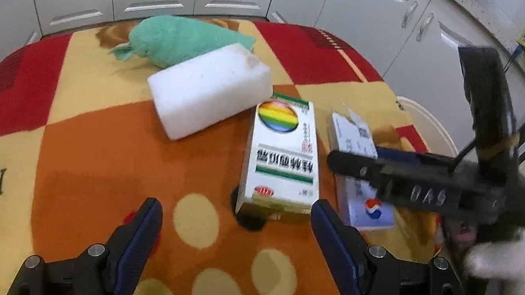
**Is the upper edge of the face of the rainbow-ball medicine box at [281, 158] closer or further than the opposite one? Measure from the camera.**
Further

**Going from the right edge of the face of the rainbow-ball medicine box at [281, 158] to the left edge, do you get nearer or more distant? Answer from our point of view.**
Nearer

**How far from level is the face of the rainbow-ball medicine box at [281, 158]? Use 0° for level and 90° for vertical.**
1 degree

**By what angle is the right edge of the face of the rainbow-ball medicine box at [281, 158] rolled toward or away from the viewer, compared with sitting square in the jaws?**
11 degrees away

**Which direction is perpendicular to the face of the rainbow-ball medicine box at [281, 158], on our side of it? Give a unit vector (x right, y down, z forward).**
x=0.29, y=-0.55, z=-0.78

